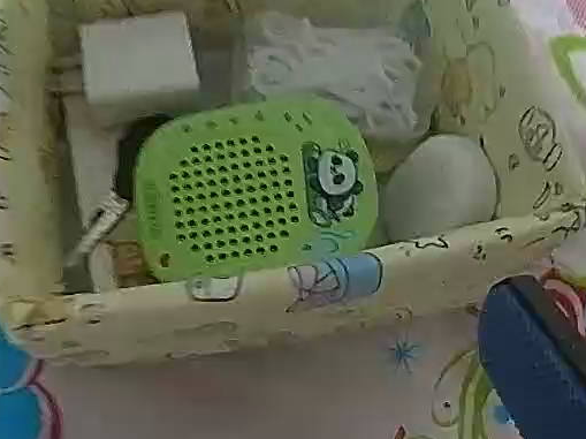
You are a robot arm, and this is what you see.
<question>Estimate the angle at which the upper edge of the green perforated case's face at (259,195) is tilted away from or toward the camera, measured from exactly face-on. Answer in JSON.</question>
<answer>{"direction": "away", "degrees": 12}</answer>
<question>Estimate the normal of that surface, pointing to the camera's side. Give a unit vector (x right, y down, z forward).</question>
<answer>(0.02, -0.17, -0.99)</answer>
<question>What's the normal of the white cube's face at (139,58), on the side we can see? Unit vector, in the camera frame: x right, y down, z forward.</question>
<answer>(0.14, -0.29, -0.95)</answer>
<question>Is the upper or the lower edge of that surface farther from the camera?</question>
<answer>Upper</answer>
